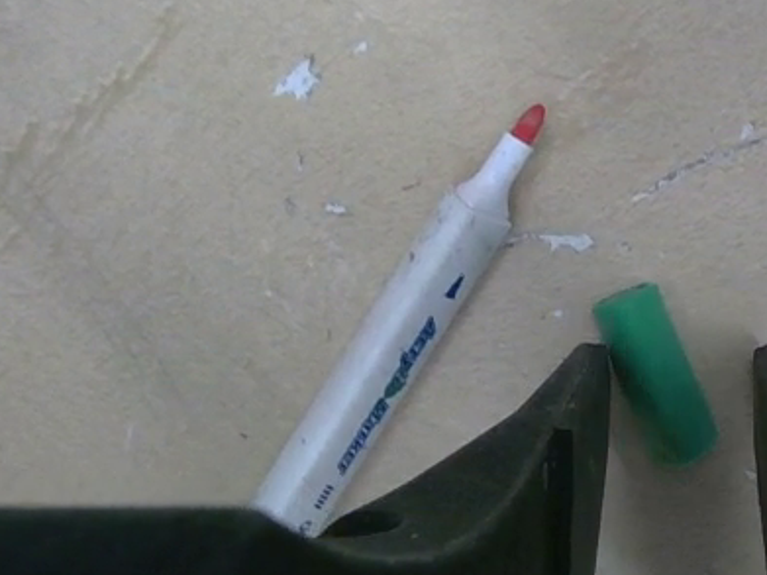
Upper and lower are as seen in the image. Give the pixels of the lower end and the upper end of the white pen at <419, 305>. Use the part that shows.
<282, 523> and <544, 108>

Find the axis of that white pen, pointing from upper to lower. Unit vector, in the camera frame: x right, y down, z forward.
(-0.49, 0.83, 0.27)

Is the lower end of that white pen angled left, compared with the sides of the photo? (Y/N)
Y

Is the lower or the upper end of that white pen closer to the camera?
the upper end

